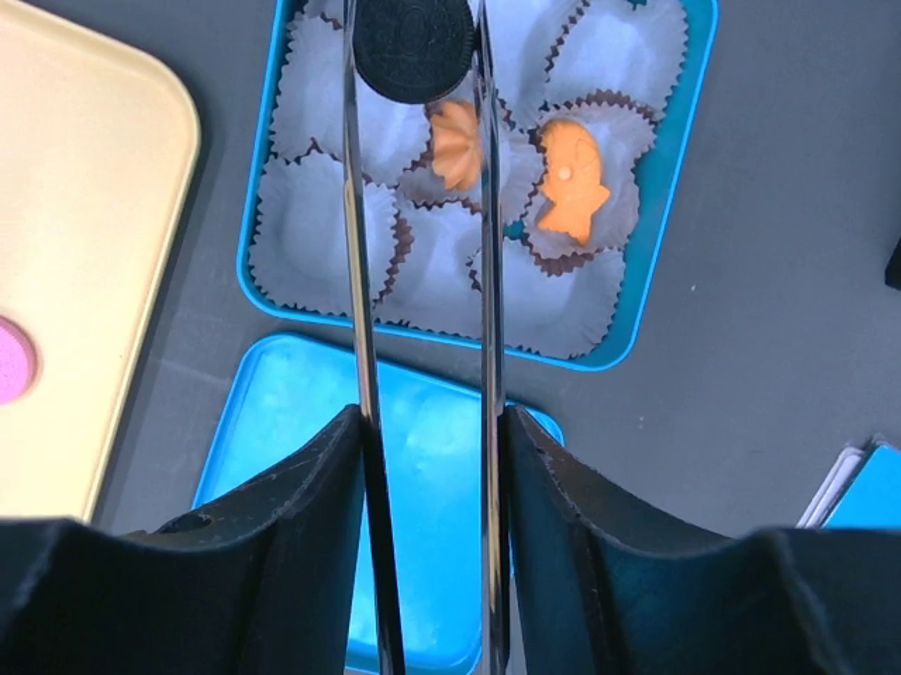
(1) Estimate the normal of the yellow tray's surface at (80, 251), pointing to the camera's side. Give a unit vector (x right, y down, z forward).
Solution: [0.15, 0.19, -0.97]
